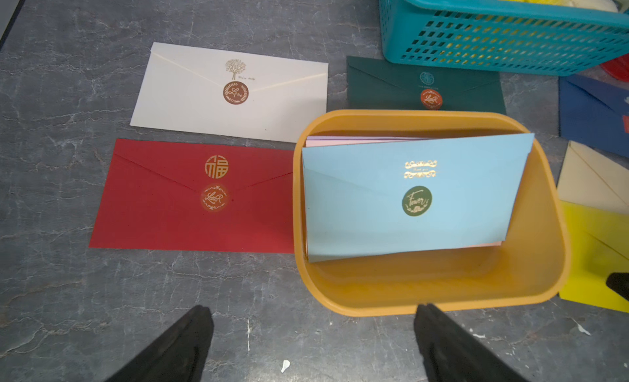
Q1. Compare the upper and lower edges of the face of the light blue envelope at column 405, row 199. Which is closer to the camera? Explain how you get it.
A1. Normal (right, down, forward): (0.10, 0.33, -0.94)
Result: the upper edge

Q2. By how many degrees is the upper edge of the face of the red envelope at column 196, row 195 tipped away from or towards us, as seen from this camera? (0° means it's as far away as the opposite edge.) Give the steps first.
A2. Normal (right, down, forward): (0.11, -0.21, -0.97)
Result: 12° away from us

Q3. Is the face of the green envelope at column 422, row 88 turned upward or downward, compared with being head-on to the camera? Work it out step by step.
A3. Normal (right, down, forward): (0.10, -0.23, -0.97)
Result: upward

